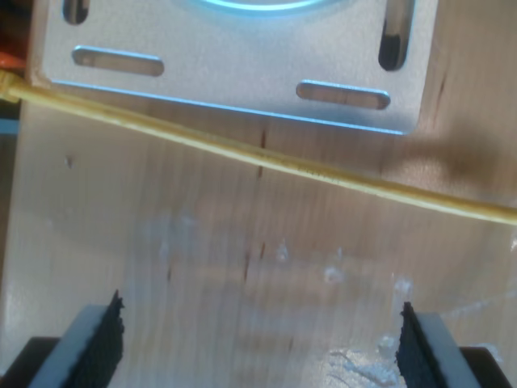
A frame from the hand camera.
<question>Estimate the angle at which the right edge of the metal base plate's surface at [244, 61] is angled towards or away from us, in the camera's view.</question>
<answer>3 degrees towards</answer>
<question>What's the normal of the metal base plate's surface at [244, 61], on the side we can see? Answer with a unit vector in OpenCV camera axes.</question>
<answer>[-0.02, 0.14, -0.99]</answer>
